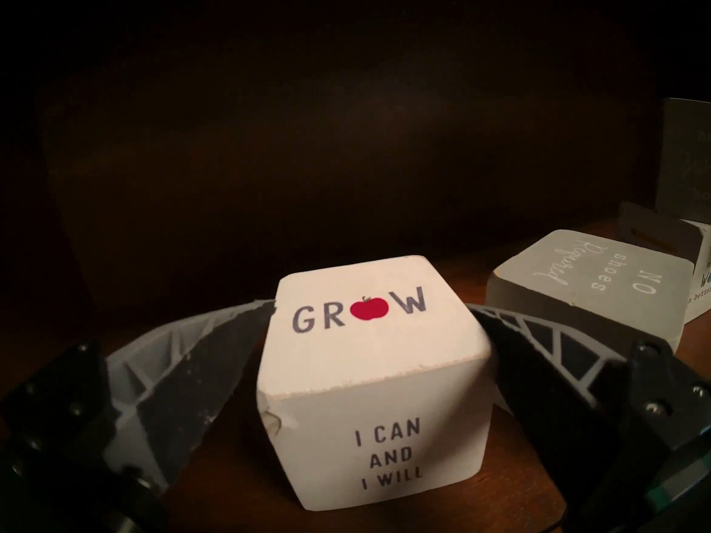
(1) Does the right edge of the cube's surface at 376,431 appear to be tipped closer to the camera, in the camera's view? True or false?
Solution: False
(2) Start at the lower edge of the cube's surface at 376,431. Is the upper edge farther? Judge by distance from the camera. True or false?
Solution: False
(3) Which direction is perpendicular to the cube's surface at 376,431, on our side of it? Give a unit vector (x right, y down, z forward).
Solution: [0.15, 0.42, -0.90]
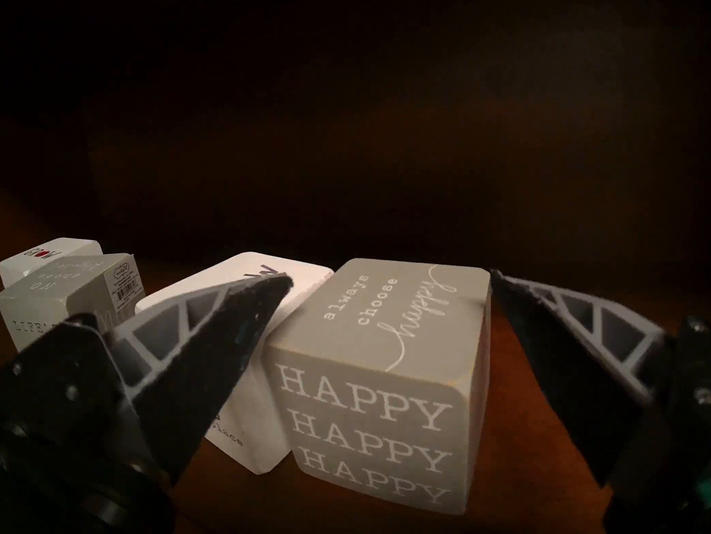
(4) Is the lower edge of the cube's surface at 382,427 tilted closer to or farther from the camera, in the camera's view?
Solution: Farther
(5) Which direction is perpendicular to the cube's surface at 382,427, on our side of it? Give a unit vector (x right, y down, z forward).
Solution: [-0.39, 0.49, -0.78]
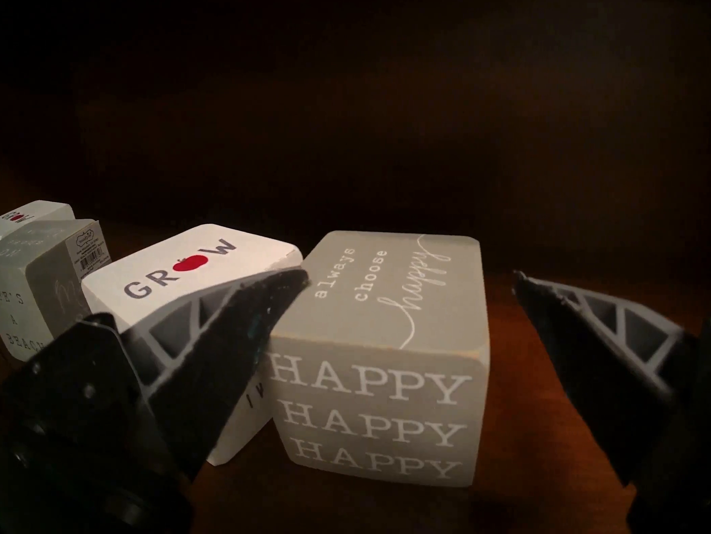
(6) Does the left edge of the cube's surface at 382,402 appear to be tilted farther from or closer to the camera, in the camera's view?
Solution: Farther
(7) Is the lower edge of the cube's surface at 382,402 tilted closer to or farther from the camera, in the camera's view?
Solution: Farther
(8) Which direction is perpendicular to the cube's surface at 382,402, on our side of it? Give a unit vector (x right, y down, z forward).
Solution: [-0.22, 0.52, -0.83]
